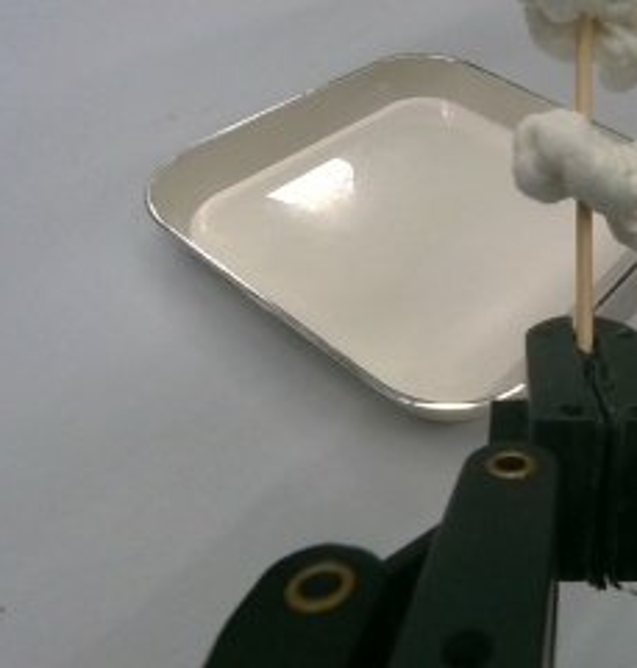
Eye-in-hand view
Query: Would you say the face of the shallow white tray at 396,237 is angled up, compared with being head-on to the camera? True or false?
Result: true
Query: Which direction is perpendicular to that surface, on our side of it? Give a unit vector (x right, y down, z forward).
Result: (-0.13, -0.63, -0.76)
